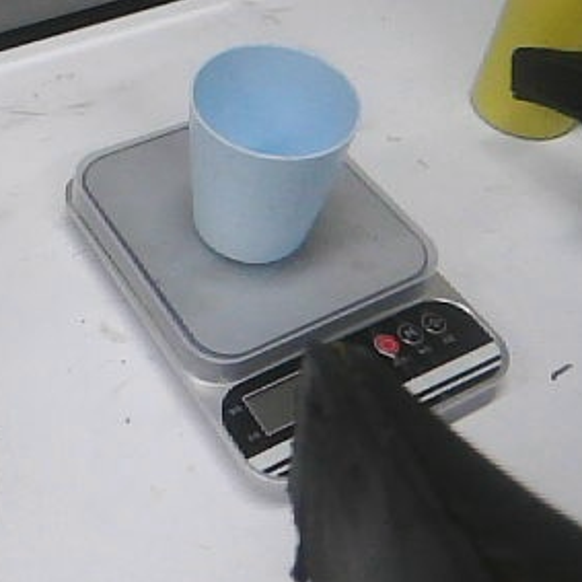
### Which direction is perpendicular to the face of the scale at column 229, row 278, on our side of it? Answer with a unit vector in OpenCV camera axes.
x=0.17, y=-0.61, z=-0.77

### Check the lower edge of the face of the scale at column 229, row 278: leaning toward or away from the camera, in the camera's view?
toward

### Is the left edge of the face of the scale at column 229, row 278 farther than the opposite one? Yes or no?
no

